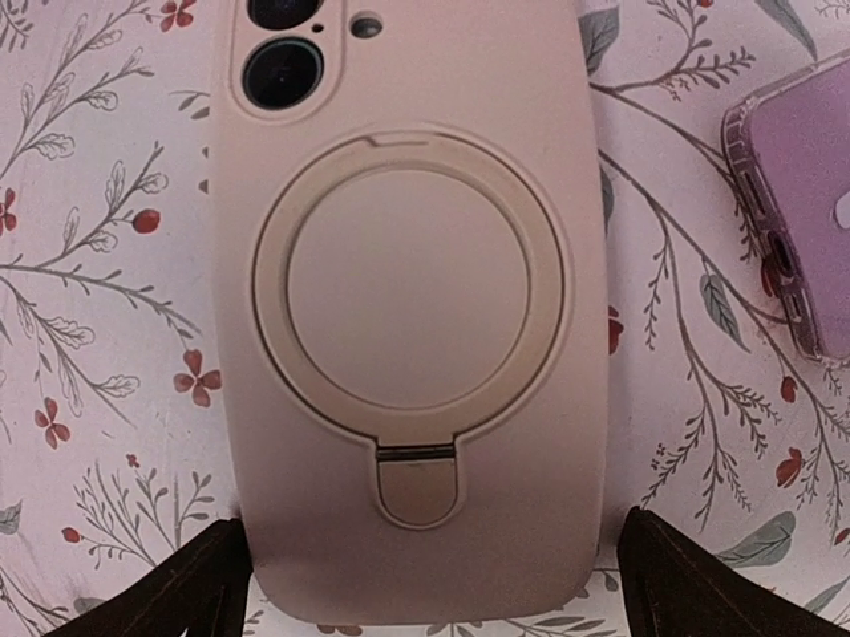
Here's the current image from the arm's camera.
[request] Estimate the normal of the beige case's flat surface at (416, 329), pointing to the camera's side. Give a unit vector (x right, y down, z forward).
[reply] (0.01, 0.07, -1.00)
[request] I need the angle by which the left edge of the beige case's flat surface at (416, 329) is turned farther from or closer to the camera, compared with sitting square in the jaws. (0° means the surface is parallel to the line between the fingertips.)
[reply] 1° closer
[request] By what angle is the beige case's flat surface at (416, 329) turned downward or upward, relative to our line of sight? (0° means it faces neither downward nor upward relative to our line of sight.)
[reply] 6° down
